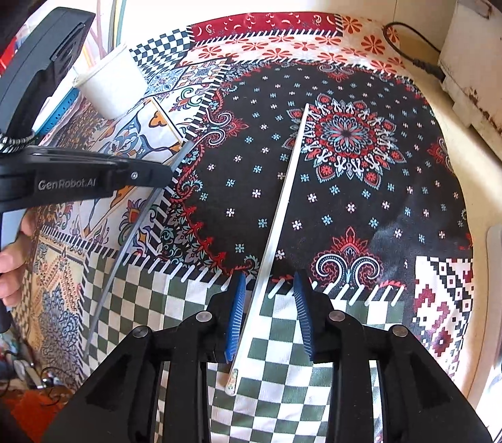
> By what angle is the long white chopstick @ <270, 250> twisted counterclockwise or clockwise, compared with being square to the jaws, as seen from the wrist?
Clockwise by 17°
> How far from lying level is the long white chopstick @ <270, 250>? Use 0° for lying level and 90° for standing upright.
1°
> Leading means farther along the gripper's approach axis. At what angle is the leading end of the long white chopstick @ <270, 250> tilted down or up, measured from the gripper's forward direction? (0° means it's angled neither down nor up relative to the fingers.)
Up by 59°
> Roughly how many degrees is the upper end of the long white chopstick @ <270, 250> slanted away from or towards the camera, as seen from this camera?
Away by 16°
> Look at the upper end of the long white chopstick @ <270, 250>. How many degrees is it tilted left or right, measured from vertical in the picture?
Right by 15°
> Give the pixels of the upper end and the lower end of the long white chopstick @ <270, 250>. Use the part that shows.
<307, 103> and <229, 395>
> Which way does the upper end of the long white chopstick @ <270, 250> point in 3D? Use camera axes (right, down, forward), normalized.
[0.28, -0.92, 0.26]
